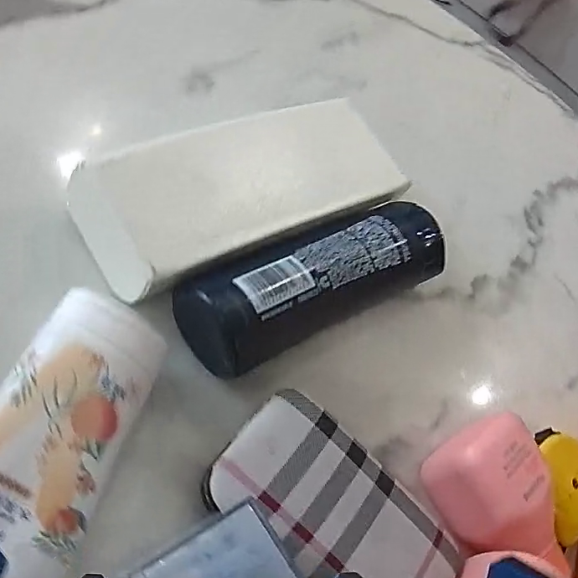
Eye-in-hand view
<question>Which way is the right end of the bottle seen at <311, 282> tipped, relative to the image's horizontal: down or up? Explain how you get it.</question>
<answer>Ends: right <438, 225>; left <185, 342>
Result: Up</answer>
